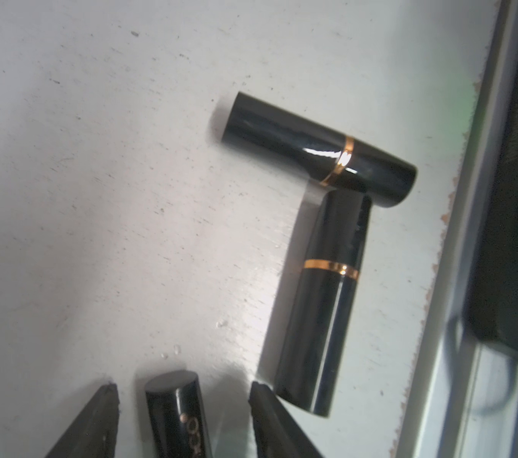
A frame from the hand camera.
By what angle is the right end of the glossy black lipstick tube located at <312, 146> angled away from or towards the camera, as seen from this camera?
16 degrees away
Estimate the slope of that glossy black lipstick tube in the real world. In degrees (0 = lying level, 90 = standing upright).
2 degrees
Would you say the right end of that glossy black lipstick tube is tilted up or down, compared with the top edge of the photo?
down
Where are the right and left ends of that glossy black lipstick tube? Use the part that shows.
<409, 192> and <231, 109>
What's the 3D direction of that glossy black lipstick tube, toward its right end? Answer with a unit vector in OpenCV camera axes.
[0.88, 0.42, 0.22]
